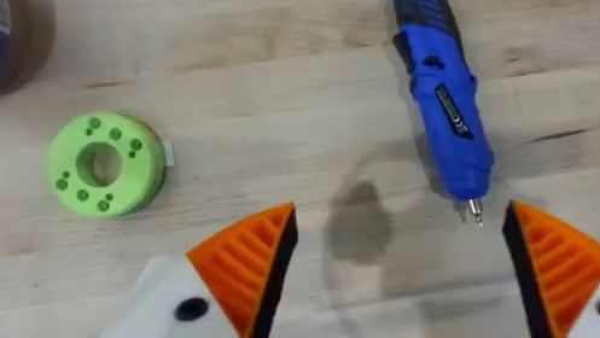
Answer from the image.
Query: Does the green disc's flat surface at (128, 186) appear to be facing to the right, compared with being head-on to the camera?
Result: Nope.
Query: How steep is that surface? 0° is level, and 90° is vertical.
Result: 1 degree.
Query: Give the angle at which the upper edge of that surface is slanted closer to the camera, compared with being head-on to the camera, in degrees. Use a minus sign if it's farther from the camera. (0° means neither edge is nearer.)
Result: -1
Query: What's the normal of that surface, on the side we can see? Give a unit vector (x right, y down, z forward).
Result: x=-0.18, y=-0.06, z=-0.98
